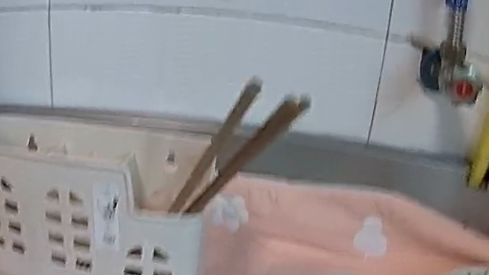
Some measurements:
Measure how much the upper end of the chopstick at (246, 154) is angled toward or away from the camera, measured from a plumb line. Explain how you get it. Ends: upper (304, 94); lower (188, 215)
Axis, lower to upper (right, down, forward): (0.52, -0.57, -0.63)
Up: (0.11, -0.93, -0.36)
Result: 24° toward.
